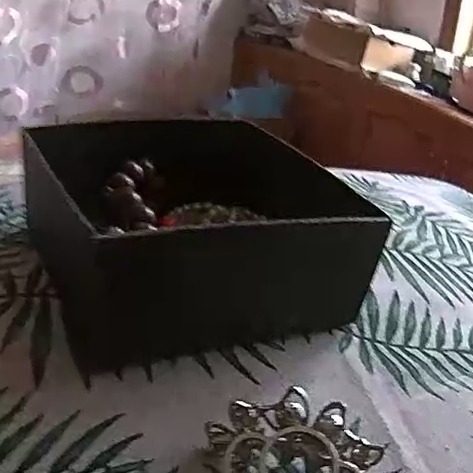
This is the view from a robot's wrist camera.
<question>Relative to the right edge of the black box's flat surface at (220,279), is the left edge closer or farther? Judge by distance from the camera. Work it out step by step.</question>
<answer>Normal (right, down, forward): [0.47, 0.49, -0.73]
Result: Closer</answer>
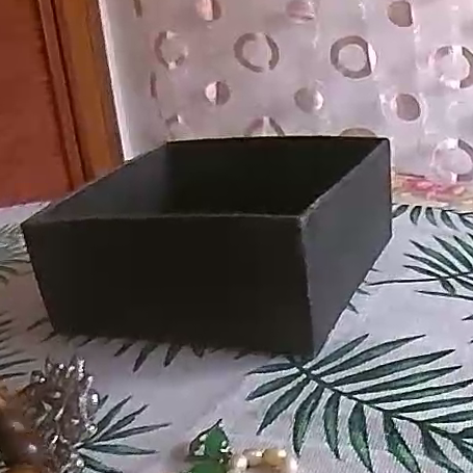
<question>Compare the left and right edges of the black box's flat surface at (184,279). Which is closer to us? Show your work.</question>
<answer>Normal (right, down, forward): [-0.41, 0.38, -0.83]
Result: Right</answer>
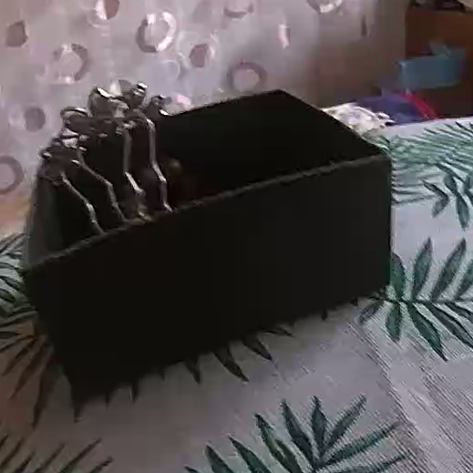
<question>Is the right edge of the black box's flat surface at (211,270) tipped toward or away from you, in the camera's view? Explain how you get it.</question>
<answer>Normal (right, down, forward): [0.27, 0.42, -0.87]
Result: Away</answer>
